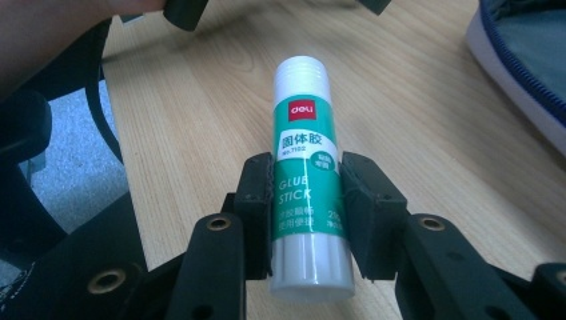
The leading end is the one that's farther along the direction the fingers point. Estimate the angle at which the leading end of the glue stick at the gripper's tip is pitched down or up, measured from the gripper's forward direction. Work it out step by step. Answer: Ends: upper (299, 56); lower (313, 302)
Axis, lower to upper (right, down, forward): x=0.00, y=-0.82, z=0.57
Fingers: x=-0.01, y=-0.31, z=0.95
Result: 37 deg up.
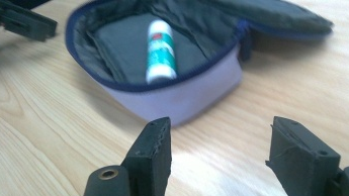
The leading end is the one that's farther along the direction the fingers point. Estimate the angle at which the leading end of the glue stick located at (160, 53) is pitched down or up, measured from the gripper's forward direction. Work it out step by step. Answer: Ends: upper (159, 20); lower (162, 83)
Axis, lower to upper (right, down, forward): x=-0.07, y=-0.69, z=0.72
Fingers: x=0.12, y=-0.21, z=0.97
Result: 32 deg up.
